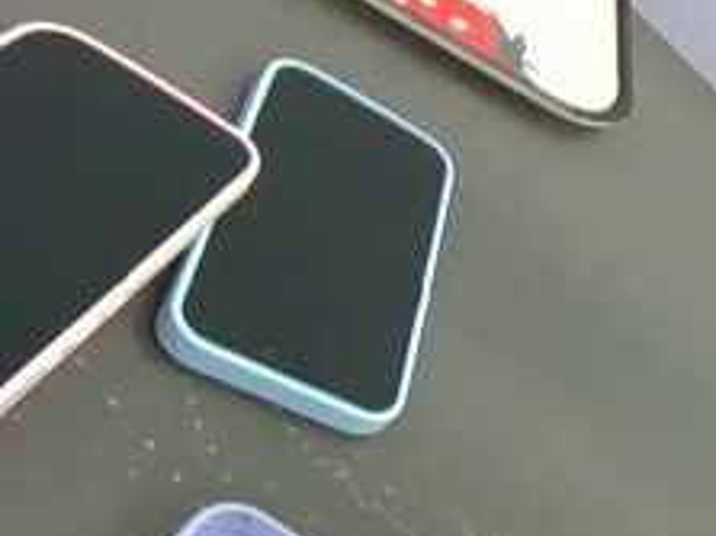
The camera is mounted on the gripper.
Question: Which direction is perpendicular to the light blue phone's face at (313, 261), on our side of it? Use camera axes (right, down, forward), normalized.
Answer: [0.49, -0.56, -0.67]

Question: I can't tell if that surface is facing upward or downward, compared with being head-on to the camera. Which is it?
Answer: upward

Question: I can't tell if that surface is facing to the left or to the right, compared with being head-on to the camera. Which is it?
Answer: to the right

